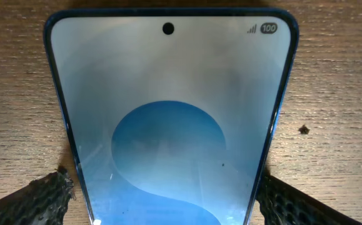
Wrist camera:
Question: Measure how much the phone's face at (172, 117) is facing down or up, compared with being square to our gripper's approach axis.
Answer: 0°

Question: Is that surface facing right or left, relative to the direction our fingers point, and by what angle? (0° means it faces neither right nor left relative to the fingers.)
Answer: 0°

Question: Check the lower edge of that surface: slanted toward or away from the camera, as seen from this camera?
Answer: away

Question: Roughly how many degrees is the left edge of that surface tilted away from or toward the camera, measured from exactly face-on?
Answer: 1° toward

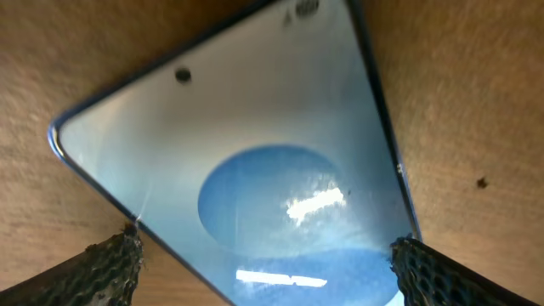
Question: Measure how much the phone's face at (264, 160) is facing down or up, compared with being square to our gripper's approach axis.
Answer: 4° down

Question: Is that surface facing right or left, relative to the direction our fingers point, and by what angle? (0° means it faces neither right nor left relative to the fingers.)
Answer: 4° right

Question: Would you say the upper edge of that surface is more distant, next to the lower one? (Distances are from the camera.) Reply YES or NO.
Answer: NO

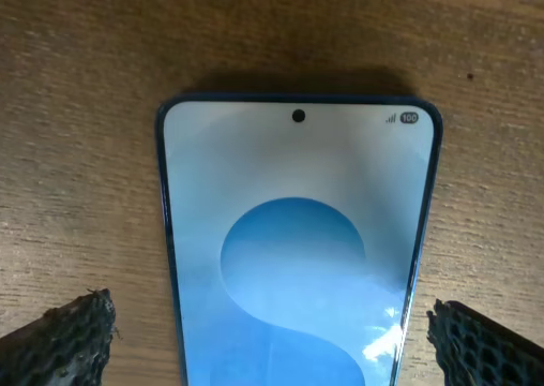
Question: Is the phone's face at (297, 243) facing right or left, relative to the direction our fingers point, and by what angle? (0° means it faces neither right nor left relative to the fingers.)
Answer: 0°

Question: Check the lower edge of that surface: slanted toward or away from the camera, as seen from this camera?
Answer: away

